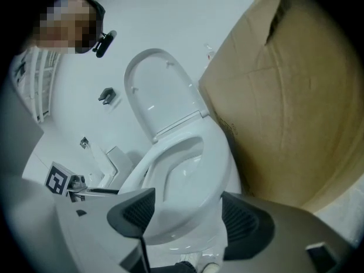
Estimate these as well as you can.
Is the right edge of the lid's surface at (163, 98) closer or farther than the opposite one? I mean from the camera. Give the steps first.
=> Normal (right, down, forward): [-0.14, 0.29, -0.95]
Result: Closer.
